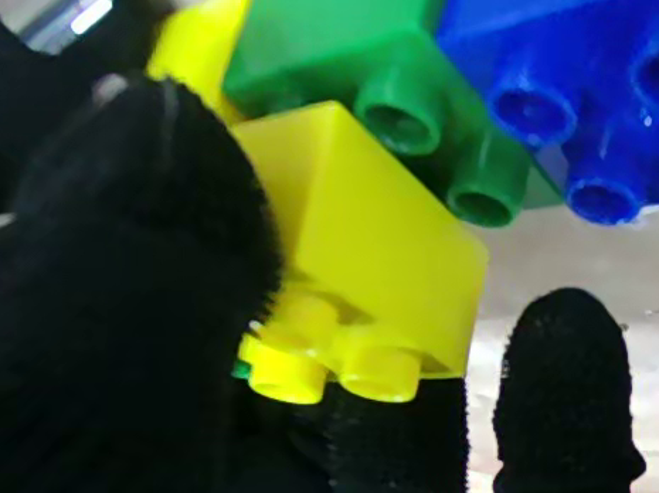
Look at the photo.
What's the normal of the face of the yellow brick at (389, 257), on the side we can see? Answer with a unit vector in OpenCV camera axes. [0.71, -0.03, -0.70]
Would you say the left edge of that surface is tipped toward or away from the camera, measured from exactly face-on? toward the camera
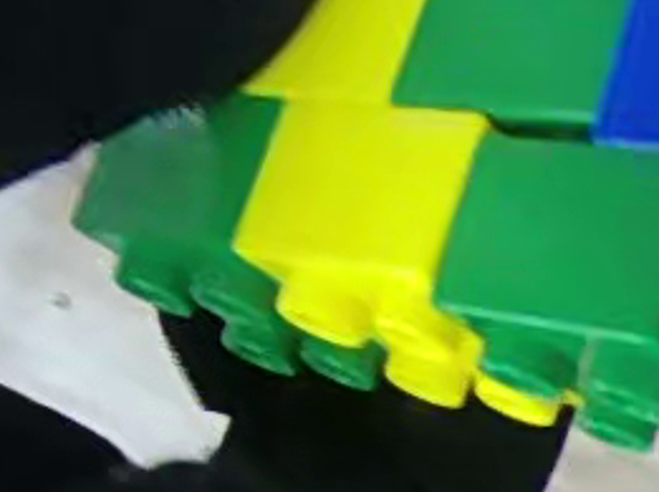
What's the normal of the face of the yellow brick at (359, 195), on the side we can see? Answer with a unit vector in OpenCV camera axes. [-0.65, -0.44, -0.61]
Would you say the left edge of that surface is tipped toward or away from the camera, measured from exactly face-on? away from the camera
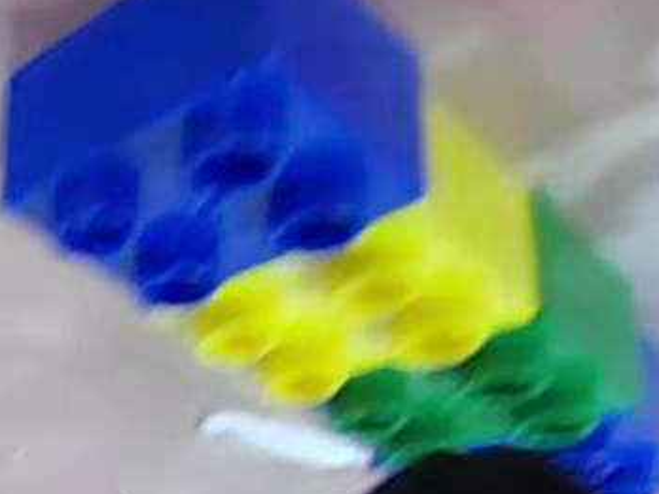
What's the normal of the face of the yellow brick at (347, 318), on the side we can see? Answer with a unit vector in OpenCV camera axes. [0.05, 0.80, -0.60]
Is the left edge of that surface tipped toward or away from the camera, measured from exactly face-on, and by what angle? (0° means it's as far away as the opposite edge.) toward the camera by 4°
